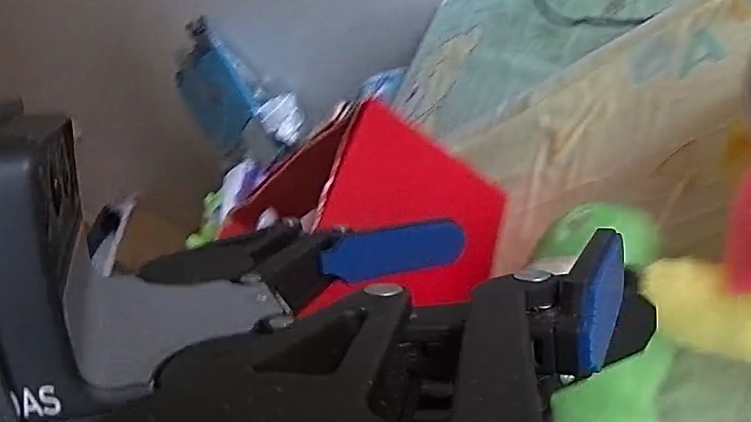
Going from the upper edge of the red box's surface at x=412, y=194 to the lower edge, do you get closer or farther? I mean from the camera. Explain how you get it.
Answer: Normal (right, down, forward): (0.52, -0.26, -0.81)
Result: Closer
